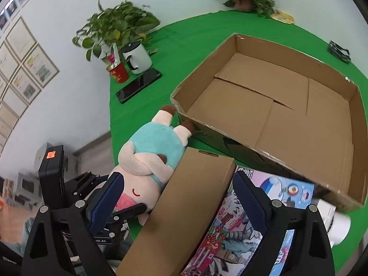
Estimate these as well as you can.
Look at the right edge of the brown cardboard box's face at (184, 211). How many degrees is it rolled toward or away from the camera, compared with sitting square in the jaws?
16° toward the camera

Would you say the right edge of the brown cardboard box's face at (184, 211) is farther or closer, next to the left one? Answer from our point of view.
closer

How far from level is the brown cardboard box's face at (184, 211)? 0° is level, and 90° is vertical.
2°

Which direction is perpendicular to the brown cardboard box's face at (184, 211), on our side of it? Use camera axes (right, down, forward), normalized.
(-0.25, -0.48, -0.84)

